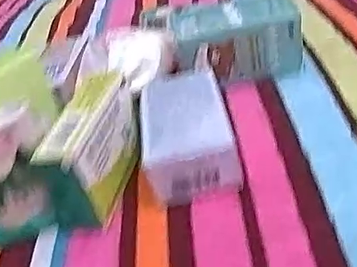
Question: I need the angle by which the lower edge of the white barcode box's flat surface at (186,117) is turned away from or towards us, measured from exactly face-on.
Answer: 57 degrees towards

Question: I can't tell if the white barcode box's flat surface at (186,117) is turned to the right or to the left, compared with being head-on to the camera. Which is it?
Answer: left

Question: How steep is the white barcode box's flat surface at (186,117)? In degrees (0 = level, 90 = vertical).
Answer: 1 degree

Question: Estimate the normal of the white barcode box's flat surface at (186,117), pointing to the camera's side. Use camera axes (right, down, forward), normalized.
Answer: (-0.21, -0.80, -0.56)

